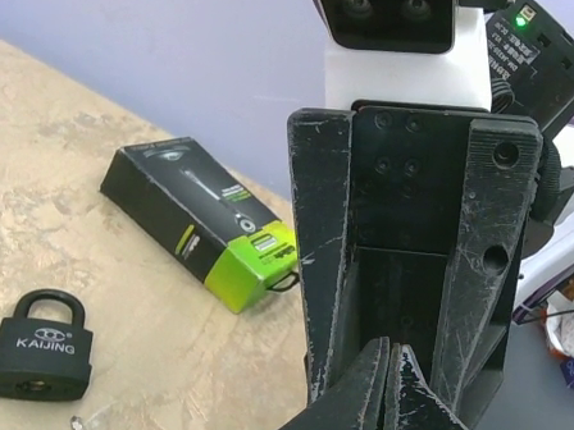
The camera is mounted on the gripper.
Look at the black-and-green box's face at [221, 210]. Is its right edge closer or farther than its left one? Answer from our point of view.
farther

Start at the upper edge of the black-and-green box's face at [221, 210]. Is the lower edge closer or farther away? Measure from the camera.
closer

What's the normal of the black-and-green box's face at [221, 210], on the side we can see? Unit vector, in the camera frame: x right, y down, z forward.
[0.48, -0.71, -0.52]

